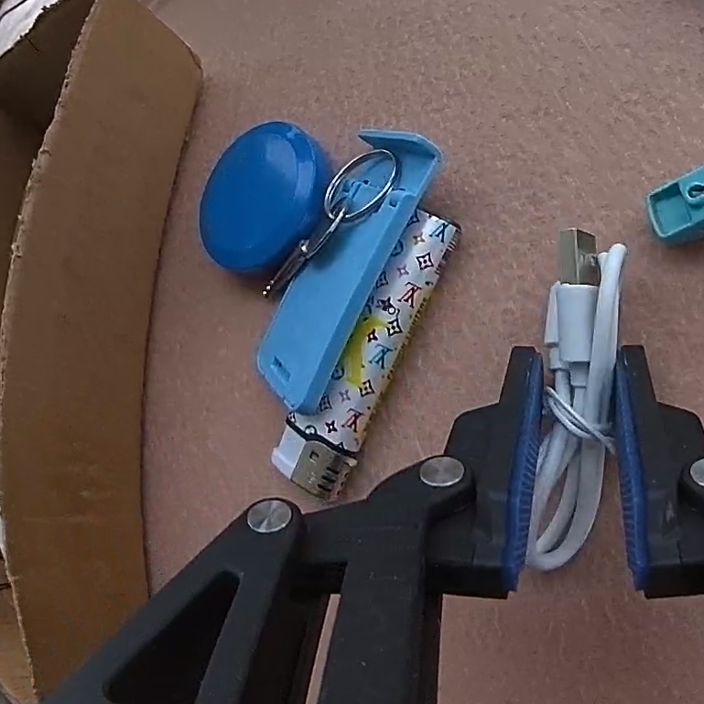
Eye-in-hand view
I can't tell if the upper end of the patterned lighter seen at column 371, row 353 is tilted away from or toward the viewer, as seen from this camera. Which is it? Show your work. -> Ends: upper column 443, row 217; lower column 306, row 491
Axis, lower to upper (right, down, forward): [0.45, -0.88, -0.14]
Result: toward the viewer
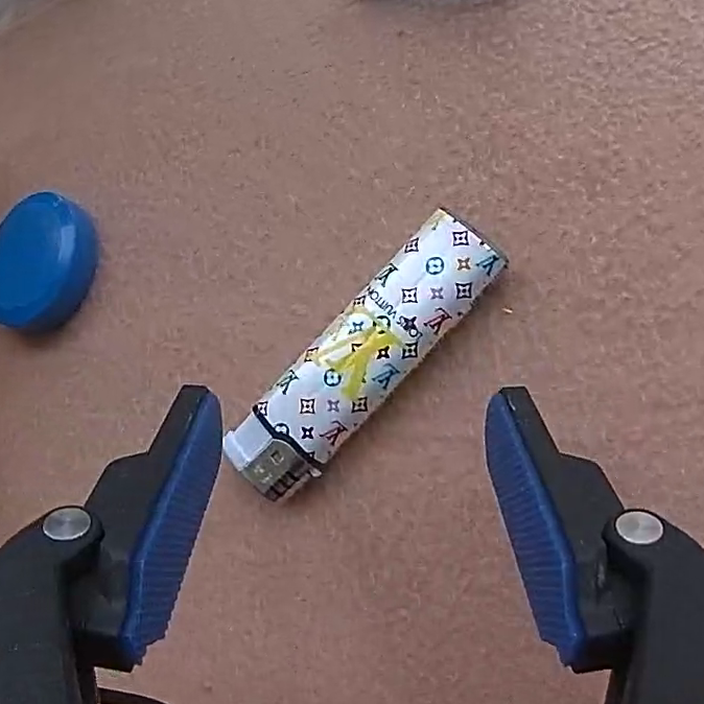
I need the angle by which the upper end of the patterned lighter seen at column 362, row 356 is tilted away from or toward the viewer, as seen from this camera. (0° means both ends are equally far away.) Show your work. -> Ends: upper column 479, row 230; lower column 243, row 478
Axis, lower to upper (right, down, forward): [0.68, -0.72, -0.12]
Result: 7 degrees toward the viewer
